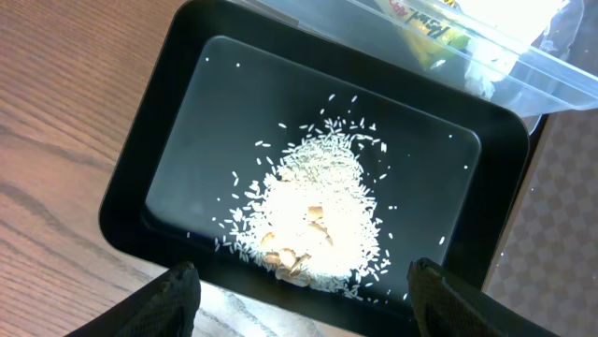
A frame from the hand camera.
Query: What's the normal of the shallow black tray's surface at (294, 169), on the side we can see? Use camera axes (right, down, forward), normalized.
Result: x=0.04, y=-0.03, z=-1.00
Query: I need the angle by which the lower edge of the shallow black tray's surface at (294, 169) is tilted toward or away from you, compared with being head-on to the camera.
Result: Toward by 1°.
